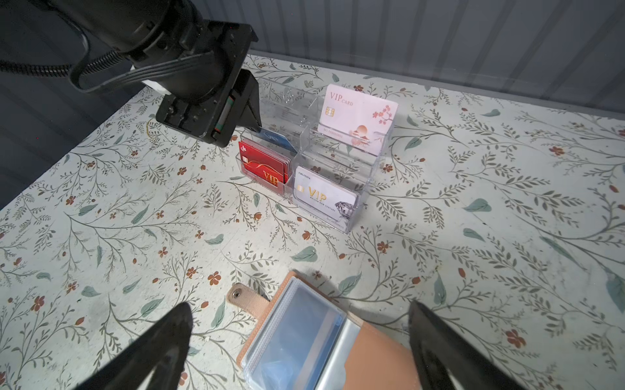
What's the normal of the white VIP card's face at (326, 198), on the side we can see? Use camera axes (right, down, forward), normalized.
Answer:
(-0.50, 0.46, -0.73)
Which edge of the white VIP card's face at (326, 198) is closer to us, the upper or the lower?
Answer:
upper
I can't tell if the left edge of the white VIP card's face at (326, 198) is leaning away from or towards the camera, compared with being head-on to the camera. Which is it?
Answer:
away
